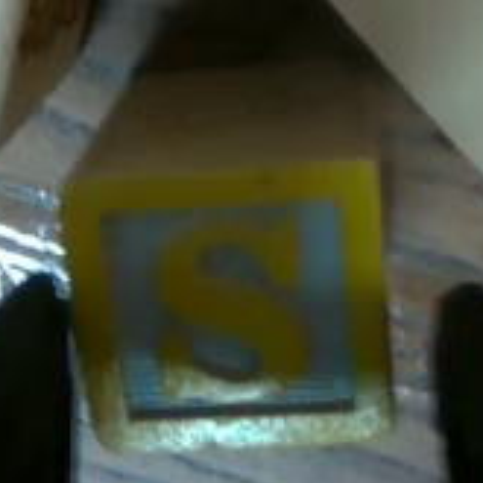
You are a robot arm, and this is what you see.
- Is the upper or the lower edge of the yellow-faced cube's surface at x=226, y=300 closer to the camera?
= upper
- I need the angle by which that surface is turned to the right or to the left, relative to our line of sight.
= left by 7 degrees
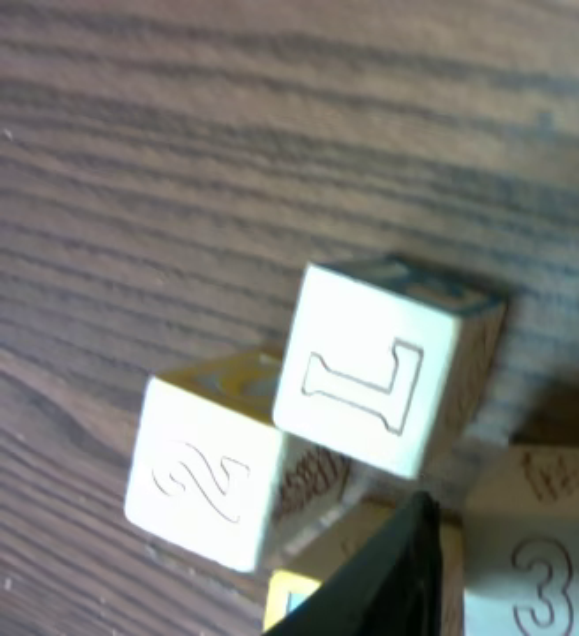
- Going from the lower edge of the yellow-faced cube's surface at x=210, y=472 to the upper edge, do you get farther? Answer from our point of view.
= nope
